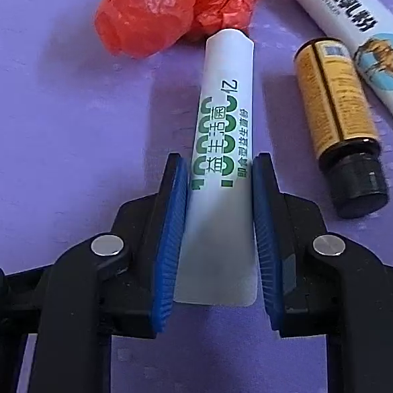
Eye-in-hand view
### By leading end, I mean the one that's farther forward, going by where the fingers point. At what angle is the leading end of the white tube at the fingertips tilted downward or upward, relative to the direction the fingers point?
35° upward

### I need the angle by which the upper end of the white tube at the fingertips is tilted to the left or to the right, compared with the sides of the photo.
2° to the right

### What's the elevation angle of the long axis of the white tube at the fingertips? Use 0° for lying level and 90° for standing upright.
6°

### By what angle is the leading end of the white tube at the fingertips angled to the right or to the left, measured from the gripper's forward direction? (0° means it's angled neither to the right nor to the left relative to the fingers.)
2° to the right

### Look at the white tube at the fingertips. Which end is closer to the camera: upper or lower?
The lower end

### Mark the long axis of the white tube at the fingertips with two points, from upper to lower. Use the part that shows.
[226, 29] and [217, 305]

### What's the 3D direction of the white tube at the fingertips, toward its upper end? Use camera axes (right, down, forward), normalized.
[0.06, -0.93, 0.36]

